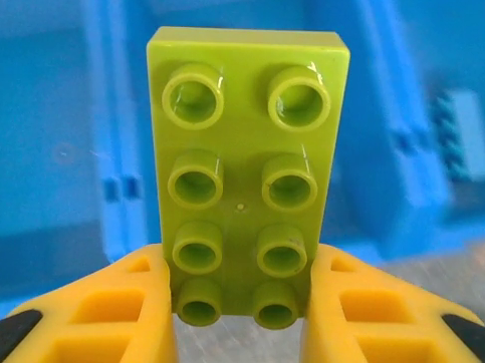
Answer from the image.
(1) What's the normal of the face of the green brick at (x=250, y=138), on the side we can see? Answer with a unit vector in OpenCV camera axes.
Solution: [0.00, 0.50, -0.87]
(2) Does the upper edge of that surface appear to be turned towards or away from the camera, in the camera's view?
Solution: towards
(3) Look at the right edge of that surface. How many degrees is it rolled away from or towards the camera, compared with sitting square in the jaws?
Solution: 0°
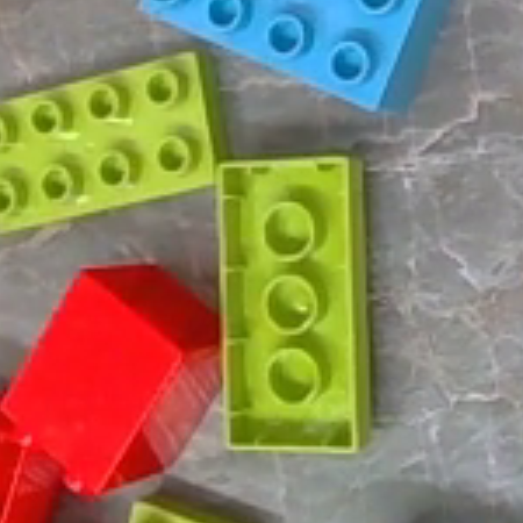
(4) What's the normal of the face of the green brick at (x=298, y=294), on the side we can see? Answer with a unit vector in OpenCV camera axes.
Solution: [-0.42, 0.01, -0.91]
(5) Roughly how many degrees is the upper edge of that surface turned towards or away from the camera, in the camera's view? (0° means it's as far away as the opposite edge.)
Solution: 2° towards
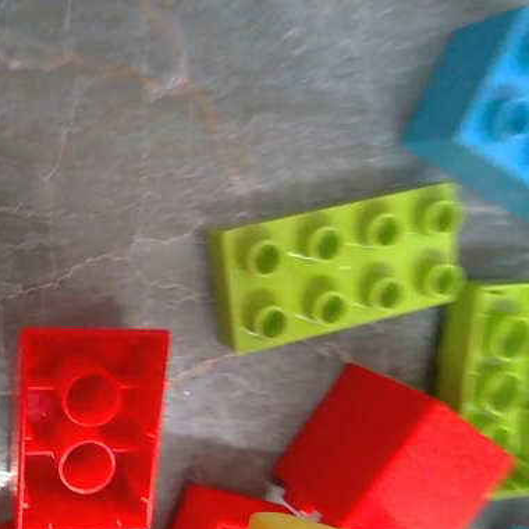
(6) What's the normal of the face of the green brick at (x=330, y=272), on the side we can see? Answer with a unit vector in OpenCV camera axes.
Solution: [0.49, 0.10, -0.87]
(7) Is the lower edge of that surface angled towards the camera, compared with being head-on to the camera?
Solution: nope
